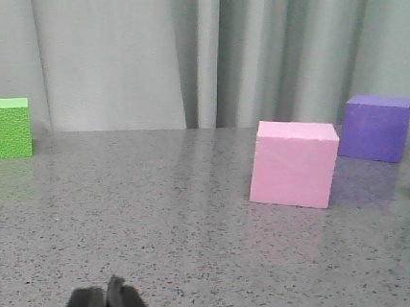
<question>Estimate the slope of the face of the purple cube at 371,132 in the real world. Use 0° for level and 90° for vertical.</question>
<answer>89°</answer>
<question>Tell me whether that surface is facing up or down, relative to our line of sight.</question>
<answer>down</answer>
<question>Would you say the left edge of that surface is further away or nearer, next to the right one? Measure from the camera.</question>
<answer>further away</answer>
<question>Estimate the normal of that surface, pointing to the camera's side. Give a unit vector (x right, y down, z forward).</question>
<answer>[-0.44, 0.24, -0.87]</answer>
